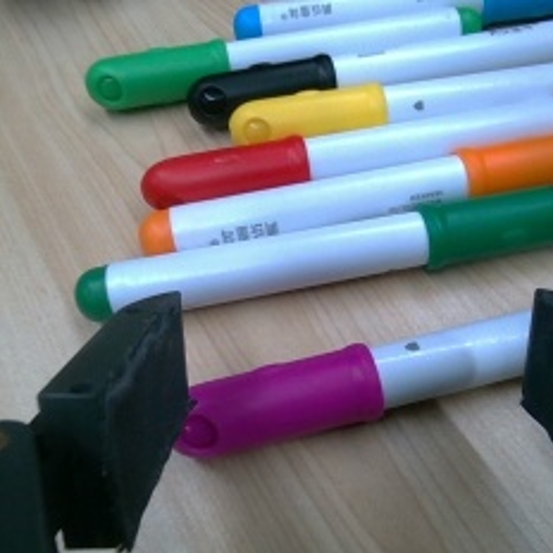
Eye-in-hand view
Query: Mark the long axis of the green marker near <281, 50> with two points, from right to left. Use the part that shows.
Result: <480, 19> and <85, 82>
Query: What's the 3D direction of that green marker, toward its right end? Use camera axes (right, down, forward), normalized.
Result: [0.98, -0.19, 0.02]
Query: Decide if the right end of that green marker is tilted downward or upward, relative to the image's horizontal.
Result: up
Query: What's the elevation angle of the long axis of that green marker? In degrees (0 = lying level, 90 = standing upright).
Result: 0°
